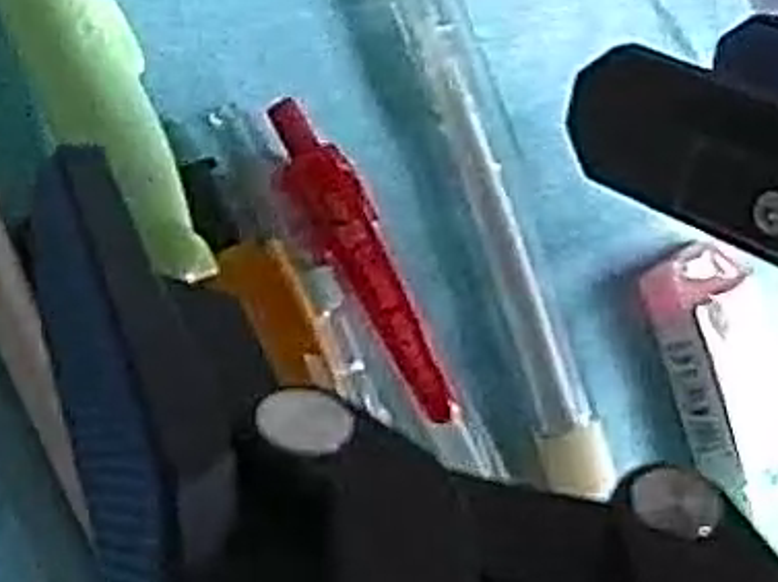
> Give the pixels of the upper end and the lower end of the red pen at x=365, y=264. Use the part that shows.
x=276, y=101 and x=450, y=427
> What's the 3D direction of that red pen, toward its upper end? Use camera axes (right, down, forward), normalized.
x=-0.49, y=-0.87, z=-0.03
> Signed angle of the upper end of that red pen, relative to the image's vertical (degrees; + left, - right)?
28
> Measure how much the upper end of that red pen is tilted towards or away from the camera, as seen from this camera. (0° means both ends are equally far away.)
0 degrees
